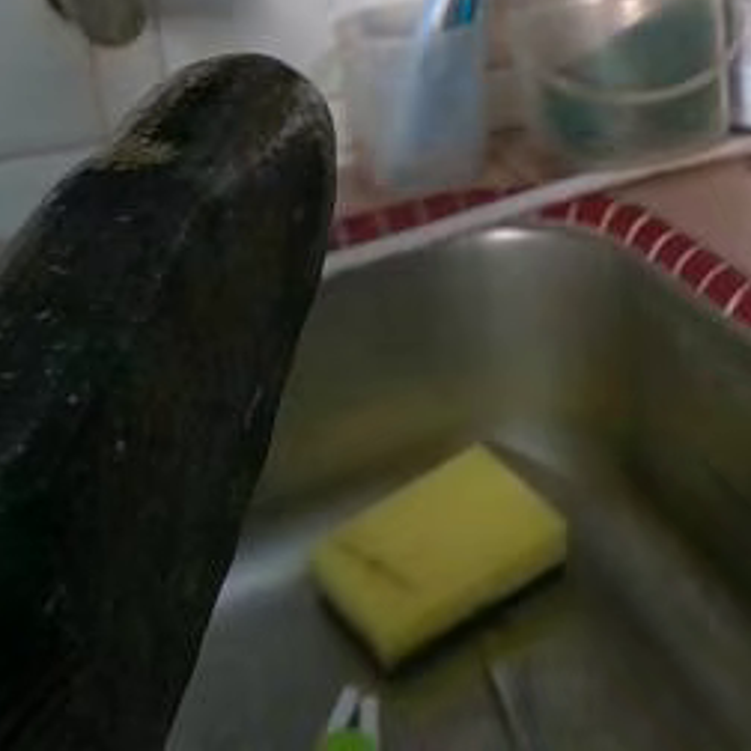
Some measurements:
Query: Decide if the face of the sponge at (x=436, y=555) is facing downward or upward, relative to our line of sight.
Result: Up.
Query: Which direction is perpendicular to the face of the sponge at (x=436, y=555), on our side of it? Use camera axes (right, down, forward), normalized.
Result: (-0.08, -0.71, -0.70)
